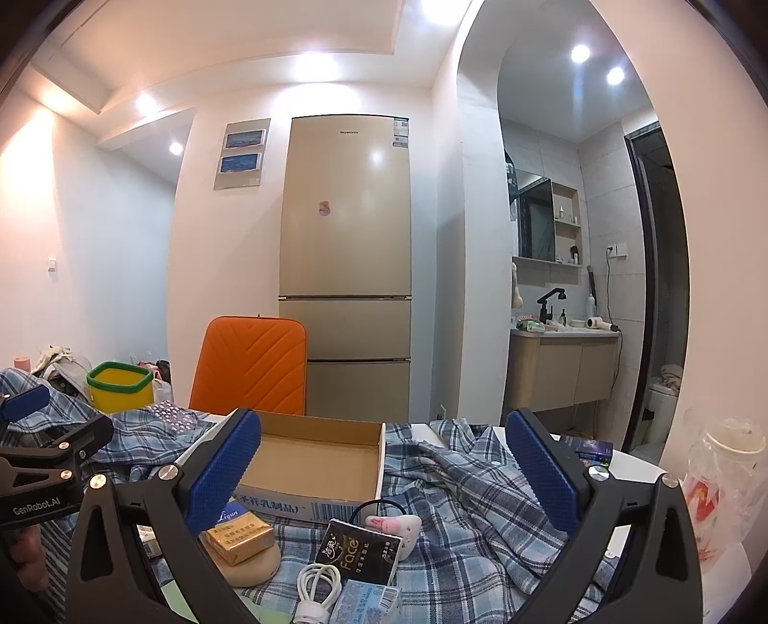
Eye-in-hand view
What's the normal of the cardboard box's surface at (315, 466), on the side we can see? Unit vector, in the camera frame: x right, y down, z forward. x=0.04, y=-0.99, z=-0.09
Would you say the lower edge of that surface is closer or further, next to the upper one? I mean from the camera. Closer
